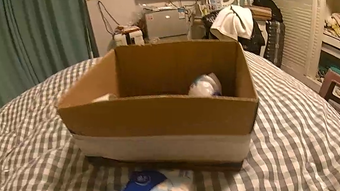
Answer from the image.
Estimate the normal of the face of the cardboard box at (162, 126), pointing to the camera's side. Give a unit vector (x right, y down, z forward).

(-0.13, 0.51, -0.85)

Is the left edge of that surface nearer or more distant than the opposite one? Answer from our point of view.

More distant

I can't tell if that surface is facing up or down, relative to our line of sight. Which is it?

Down

